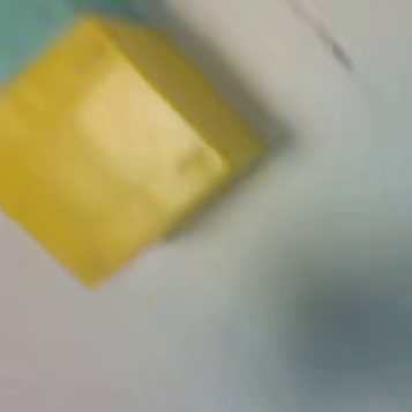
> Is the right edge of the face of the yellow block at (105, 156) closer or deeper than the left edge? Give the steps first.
Normal (right, down, forward): [-0.18, 0.18, -0.97]
Result: closer
